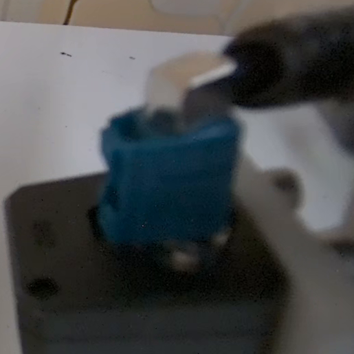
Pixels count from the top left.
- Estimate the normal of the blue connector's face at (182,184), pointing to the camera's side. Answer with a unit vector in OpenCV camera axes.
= (0.34, 0.53, -0.78)
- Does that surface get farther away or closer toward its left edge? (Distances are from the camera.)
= closer
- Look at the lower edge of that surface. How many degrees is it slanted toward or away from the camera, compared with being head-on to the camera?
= 35° away
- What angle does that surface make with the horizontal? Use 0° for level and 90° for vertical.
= 89°
